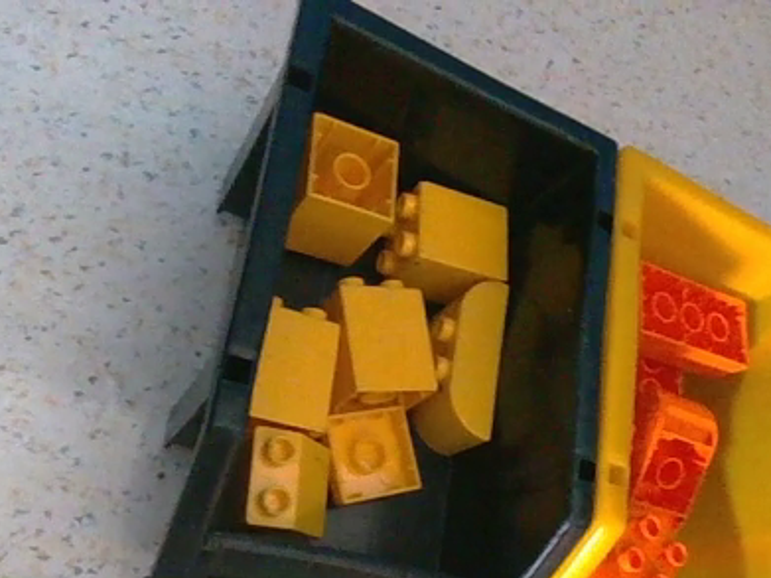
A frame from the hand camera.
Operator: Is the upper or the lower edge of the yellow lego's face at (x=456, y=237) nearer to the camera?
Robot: lower
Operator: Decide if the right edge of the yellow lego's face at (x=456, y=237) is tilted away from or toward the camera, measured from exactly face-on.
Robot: away
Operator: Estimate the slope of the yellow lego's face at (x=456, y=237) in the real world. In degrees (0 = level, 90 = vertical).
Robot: 2 degrees
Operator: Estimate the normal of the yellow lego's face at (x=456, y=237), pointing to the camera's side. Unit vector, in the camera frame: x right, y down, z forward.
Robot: x=0.39, y=-0.35, z=-0.85
